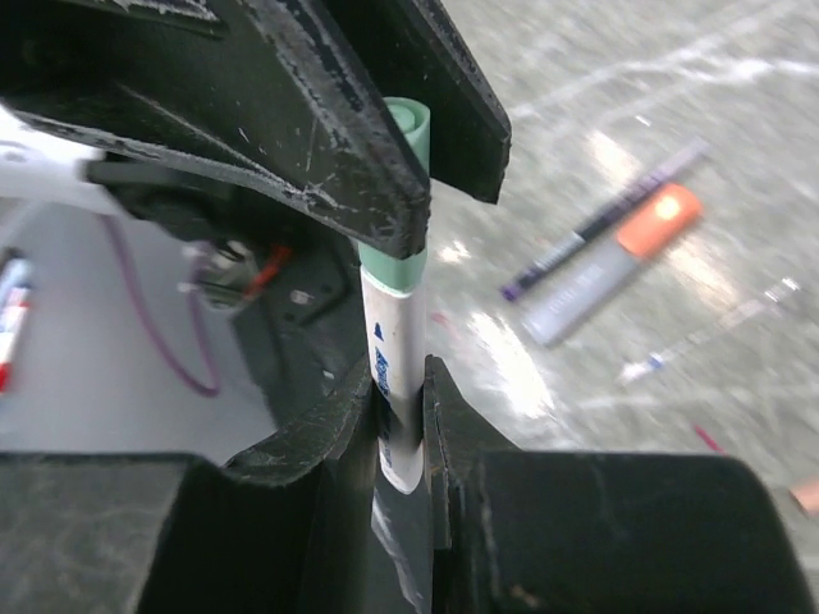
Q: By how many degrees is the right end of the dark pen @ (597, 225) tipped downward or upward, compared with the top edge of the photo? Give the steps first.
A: Ends: right (705, 141); left (504, 297)
Result: Upward by 38°
